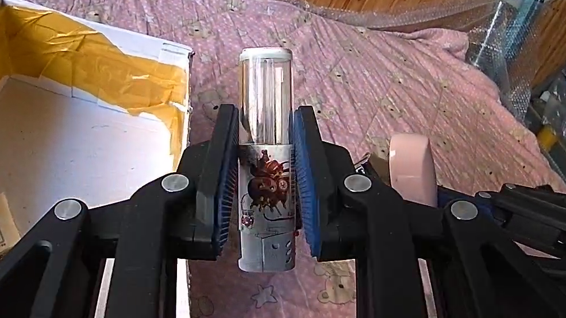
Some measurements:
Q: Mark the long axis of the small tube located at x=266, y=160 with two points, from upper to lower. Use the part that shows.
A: x=266, y=47 and x=265, y=272
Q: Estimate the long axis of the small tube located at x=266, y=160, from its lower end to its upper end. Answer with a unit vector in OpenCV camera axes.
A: (0.00, -1.00, -0.06)
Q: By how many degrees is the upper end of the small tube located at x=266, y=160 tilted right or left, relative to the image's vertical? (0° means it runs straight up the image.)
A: 0 deg
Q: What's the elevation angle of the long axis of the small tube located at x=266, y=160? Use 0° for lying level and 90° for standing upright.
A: 38 deg
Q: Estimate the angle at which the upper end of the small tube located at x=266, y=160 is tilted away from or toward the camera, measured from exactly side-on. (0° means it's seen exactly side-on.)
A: toward the camera by 4 deg
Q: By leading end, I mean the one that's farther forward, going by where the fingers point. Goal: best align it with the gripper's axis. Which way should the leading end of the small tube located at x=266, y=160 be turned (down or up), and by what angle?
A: turn it down by 56 deg
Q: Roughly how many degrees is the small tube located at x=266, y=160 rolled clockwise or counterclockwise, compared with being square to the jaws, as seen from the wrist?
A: 0 deg
